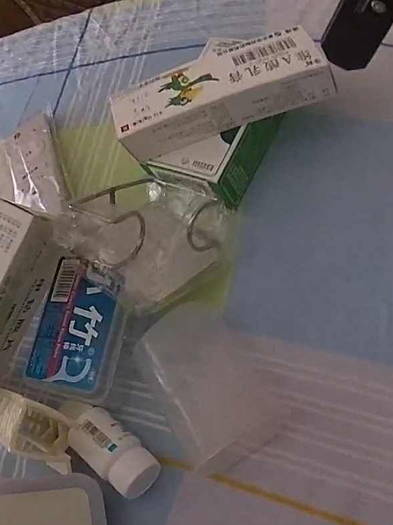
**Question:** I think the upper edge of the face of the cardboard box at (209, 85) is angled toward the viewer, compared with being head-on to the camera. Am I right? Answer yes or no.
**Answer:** no

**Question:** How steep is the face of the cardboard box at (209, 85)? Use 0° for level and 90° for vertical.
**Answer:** 2 deg

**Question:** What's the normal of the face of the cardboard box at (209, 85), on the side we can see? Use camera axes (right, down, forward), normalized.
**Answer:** x=-0.34, y=-0.42, z=-0.84

